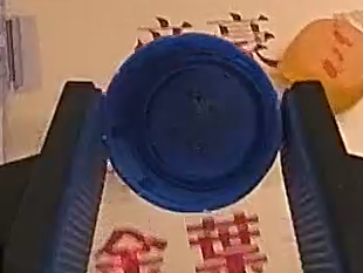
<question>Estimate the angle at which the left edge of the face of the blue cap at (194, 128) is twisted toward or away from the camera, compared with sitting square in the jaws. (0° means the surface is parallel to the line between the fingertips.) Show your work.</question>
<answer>Normal (right, down, forward): x=0.03, y=0.08, z=-1.00
Line between the fingertips: x=1.00, y=0.01, z=-0.01
Result: Toward the camera by 2°</answer>
